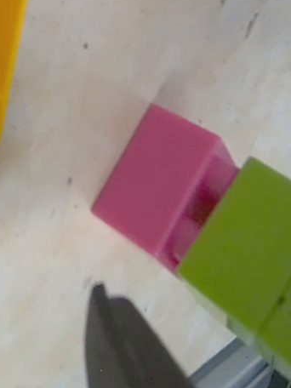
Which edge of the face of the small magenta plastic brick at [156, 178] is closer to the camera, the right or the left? Right
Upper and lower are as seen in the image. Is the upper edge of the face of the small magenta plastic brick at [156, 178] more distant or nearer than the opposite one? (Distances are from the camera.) More distant
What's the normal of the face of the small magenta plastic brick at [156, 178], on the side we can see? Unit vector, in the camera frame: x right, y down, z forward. x=-0.26, y=-0.22, z=-0.94
